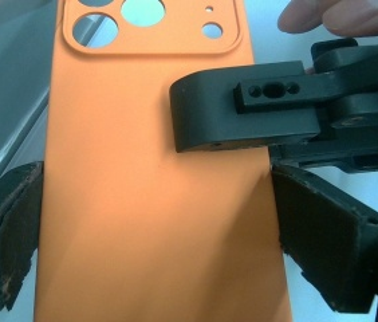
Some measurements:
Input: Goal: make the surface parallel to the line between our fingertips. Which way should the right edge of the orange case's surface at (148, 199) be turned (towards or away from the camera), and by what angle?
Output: turn it 1 deg away from the camera
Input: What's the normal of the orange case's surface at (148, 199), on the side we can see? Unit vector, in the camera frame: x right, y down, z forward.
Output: [0.18, -0.20, -0.96]
